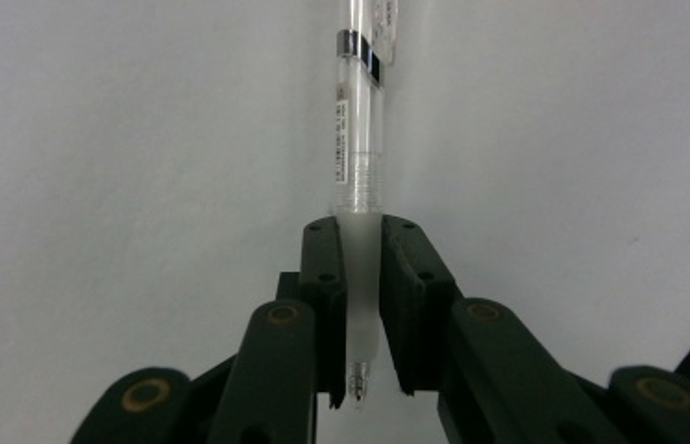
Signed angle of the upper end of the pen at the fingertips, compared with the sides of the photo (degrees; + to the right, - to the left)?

-1

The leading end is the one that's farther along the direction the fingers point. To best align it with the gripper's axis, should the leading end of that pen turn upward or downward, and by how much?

turn it down by 75 deg

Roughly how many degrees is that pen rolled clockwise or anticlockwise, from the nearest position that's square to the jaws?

anticlockwise by 1 deg

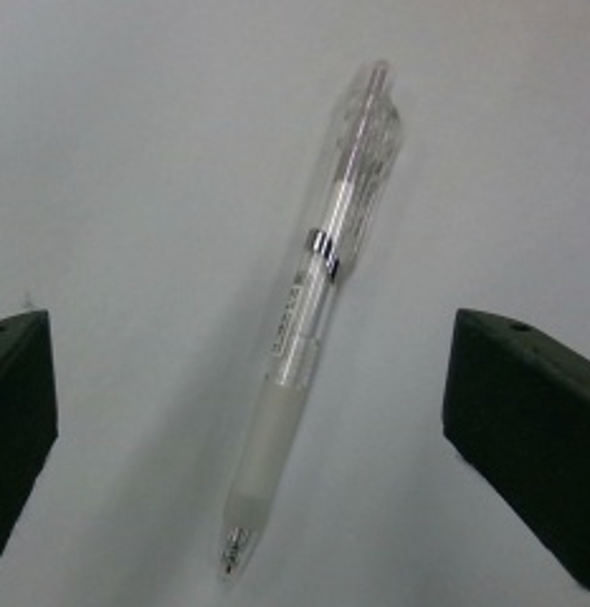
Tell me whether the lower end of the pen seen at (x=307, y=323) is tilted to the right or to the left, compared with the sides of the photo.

left

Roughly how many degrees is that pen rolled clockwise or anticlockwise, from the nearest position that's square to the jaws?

clockwise by 22 deg

